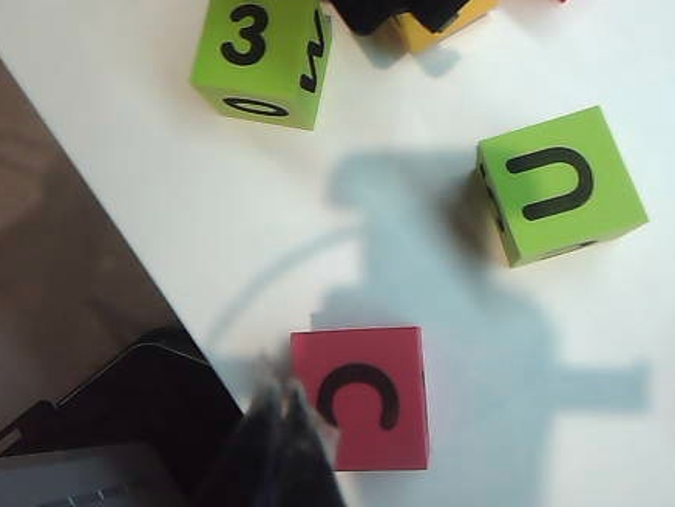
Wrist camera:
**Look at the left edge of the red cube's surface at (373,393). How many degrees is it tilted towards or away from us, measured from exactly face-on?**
away by 6 deg

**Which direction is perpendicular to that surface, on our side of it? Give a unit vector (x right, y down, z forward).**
(-0.14, -0.10, -0.98)

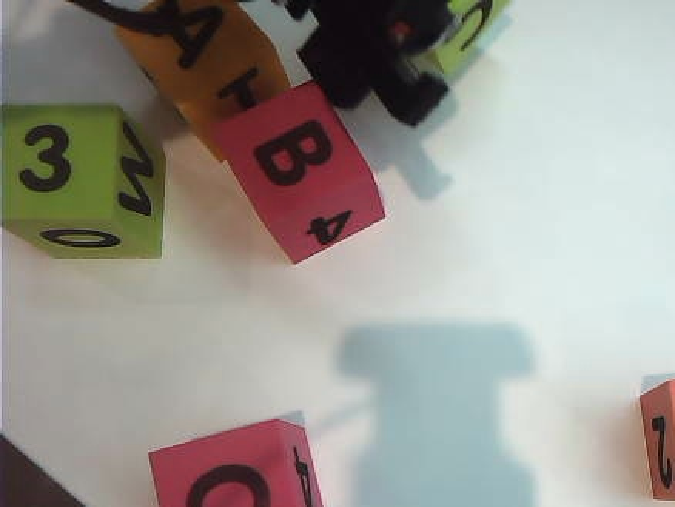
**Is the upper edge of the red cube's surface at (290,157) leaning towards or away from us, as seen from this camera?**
away

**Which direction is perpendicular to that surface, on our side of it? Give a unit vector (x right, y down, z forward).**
(-0.17, -0.27, -0.95)

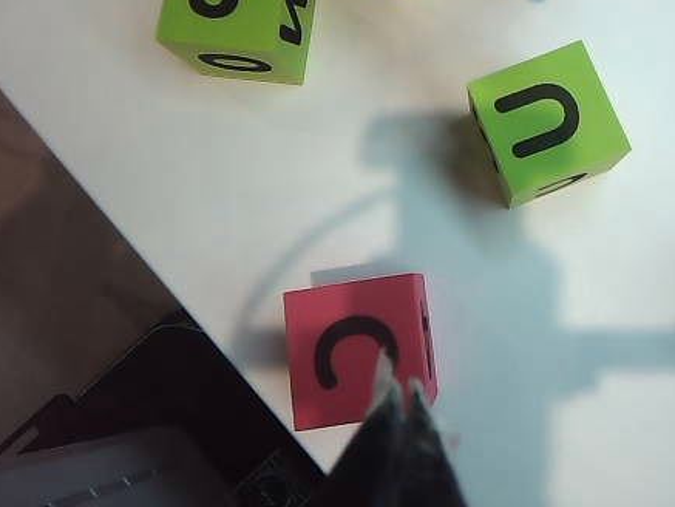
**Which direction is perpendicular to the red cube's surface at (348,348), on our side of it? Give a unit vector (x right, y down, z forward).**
(-0.20, -0.04, -0.98)

